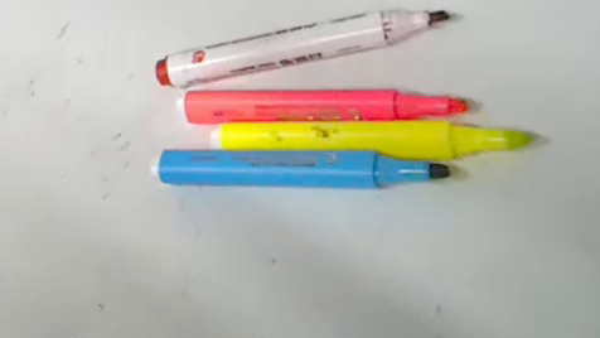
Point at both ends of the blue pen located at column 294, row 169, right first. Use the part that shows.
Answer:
column 450, row 171 and column 156, row 167
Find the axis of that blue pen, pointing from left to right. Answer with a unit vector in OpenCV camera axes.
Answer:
x=0.96, y=0.00, z=-0.27
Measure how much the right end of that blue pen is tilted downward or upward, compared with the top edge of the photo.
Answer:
1 degree down
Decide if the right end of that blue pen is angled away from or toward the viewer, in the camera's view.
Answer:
toward
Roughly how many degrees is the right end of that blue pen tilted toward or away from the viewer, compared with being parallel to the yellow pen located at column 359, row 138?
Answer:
2 degrees toward
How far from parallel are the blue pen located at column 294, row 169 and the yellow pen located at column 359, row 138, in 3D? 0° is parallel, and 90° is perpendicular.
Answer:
3 degrees
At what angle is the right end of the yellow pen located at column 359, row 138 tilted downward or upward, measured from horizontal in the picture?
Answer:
1 degree down
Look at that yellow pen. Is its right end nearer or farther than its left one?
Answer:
nearer
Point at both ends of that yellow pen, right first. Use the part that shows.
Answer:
column 532, row 141 and column 211, row 134
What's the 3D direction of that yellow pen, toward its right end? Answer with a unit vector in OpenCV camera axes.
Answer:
x=0.97, y=0.03, z=-0.24
